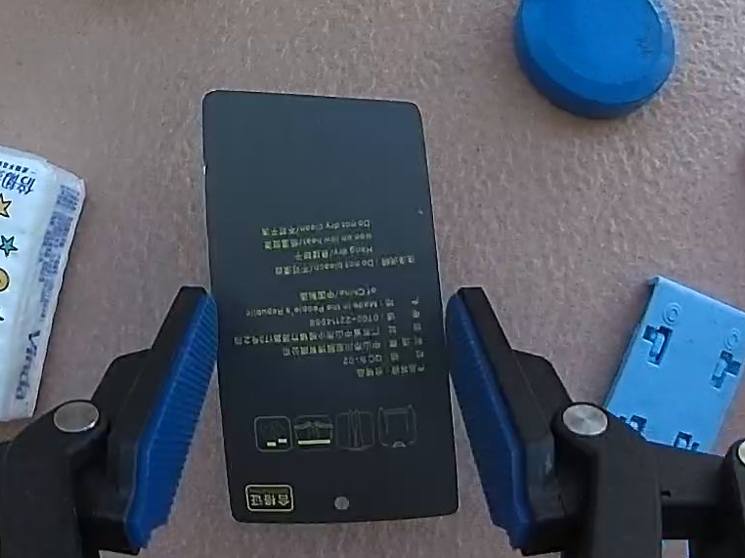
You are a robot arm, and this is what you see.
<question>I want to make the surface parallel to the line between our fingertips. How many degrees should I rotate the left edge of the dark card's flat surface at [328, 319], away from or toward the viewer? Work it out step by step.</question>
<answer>Normal (right, down, forward): x=0.02, y=-0.03, z=-1.00
Line between the fingertips: x=1.00, y=-0.01, z=0.08
Result: Turn it toward the viewer by 3 degrees</answer>
